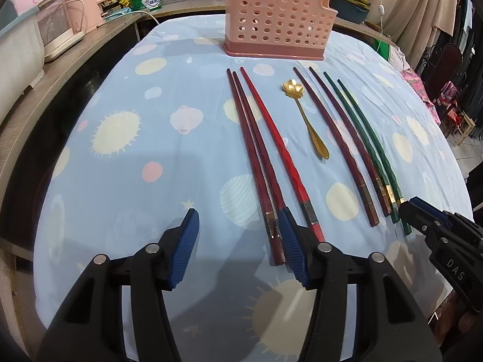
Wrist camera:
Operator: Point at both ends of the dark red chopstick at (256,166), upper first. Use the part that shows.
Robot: (227,69) and (281,264)
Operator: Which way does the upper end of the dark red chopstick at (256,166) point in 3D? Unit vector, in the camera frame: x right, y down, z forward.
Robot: x=-0.19, y=-0.88, z=0.43
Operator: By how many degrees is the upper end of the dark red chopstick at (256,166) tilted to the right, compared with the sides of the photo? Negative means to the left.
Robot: -15
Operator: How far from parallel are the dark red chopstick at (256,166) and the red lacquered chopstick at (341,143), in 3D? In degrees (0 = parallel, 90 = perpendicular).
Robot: 2°
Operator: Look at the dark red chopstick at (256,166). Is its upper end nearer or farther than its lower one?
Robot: farther
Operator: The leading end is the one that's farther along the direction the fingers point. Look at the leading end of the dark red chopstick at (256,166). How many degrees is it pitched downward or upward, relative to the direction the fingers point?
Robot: up by 42°
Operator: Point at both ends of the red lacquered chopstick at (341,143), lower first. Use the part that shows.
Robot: (375,225) and (293,67)
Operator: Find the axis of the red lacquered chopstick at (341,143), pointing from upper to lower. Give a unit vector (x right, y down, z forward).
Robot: x=0.15, y=0.88, z=-0.45
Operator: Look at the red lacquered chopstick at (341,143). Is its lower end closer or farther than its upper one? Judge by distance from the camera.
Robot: closer
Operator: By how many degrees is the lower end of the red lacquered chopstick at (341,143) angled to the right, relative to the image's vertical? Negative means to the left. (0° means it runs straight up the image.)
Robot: 27
